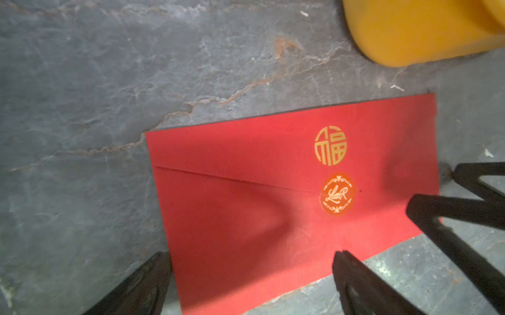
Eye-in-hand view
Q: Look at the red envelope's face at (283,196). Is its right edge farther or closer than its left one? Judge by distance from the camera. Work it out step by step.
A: Normal (right, down, forward): (0.29, 0.04, -0.96)
Result: farther
